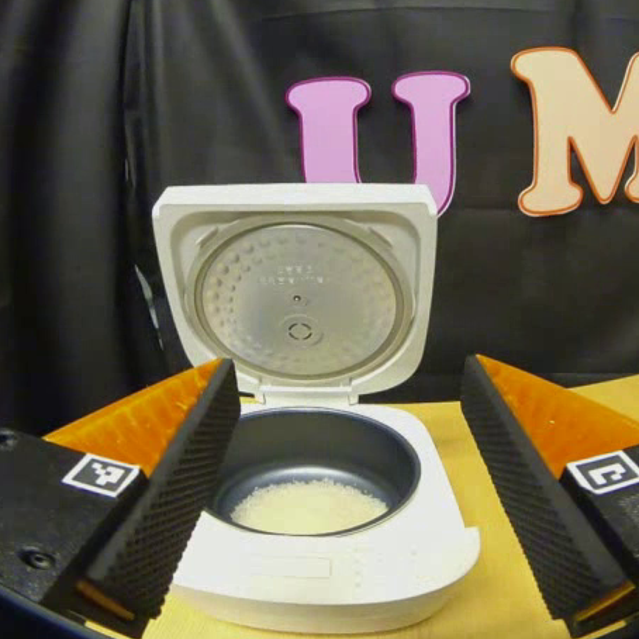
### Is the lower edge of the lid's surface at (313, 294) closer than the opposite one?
No.

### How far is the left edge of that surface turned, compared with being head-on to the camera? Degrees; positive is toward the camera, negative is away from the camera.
-5

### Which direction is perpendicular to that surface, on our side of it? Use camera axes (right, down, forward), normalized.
[-0.06, 0.55, -0.83]

